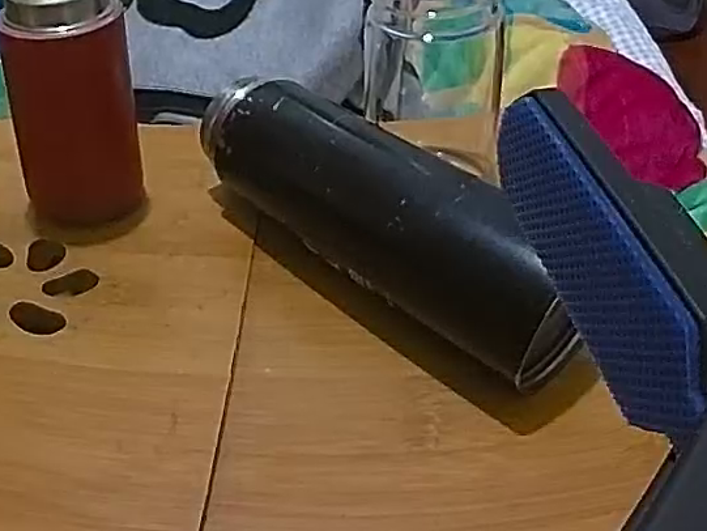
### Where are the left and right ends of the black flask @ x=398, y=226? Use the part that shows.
x=218, y=95 and x=579, y=349

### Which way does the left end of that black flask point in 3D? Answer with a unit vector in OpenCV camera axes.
(-0.64, -0.54, 0.55)

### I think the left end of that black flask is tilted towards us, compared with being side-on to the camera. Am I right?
No

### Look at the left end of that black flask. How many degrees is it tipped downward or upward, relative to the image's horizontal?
Up by 35 degrees

